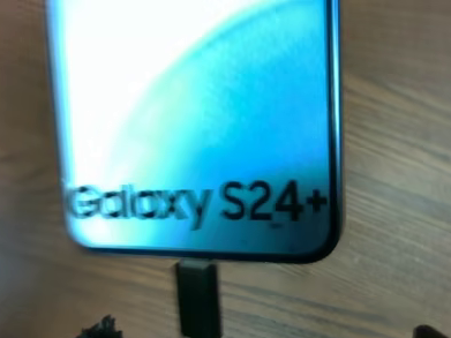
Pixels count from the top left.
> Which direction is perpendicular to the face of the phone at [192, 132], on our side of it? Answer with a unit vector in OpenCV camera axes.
(-0.38, -0.02, -0.92)
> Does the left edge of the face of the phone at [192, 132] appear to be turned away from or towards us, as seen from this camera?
Away from us.
